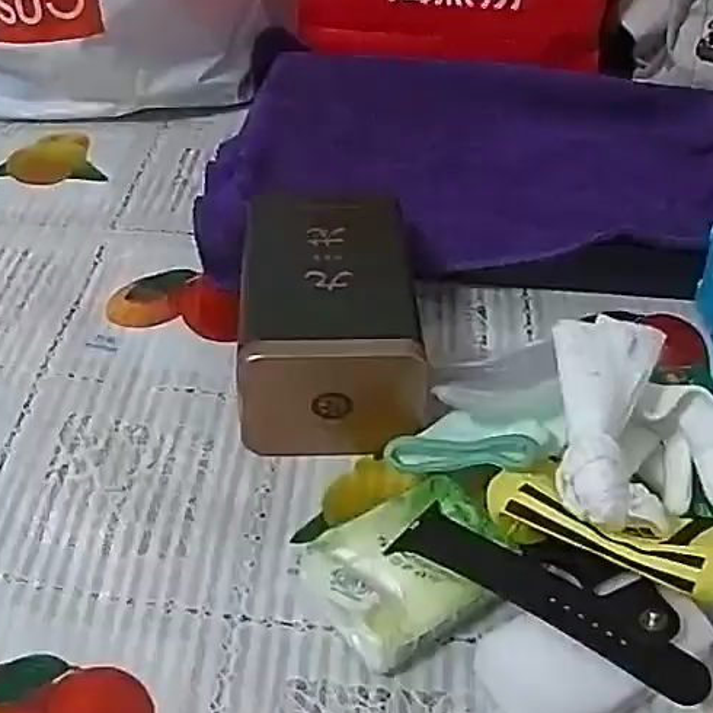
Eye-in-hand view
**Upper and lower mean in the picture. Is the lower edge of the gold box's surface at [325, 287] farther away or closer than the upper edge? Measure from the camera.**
Closer.

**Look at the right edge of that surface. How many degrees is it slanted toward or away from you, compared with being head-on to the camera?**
0°.

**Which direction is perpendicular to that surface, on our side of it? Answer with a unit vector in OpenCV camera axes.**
x=0.02, y=-0.70, z=-0.71

